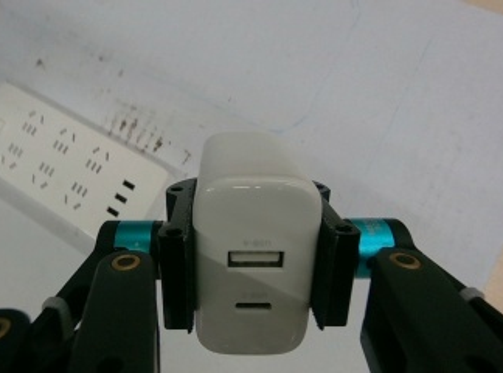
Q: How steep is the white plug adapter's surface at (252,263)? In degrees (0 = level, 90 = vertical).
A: 33°
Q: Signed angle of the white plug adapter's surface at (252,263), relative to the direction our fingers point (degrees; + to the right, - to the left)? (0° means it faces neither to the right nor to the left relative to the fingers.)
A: -1
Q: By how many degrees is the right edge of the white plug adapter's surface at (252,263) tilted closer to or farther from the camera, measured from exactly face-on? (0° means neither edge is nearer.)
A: farther from the camera by 7°
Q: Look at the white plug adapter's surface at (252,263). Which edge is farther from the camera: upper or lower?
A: the lower edge
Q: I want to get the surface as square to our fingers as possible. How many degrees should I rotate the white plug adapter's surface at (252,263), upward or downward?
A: turn it upward by 2°
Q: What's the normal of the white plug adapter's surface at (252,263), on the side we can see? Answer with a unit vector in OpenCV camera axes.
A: [0.10, 0.35, -0.93]
